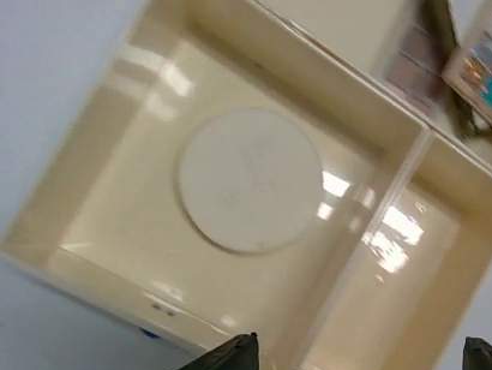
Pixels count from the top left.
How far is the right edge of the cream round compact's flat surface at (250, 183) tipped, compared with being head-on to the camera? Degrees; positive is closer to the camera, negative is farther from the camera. -2
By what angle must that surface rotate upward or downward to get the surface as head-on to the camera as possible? Turn it down by 6 degrees.
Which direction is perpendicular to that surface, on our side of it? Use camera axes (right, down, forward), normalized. (0.03, -0.10, -0.99)
